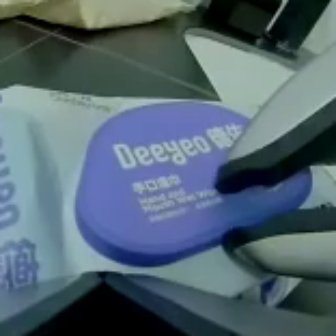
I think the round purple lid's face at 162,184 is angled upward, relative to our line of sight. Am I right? yes
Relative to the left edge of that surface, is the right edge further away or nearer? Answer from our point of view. further away
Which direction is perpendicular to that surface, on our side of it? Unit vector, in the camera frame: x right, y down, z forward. (0.34, -0.60, -0.73)
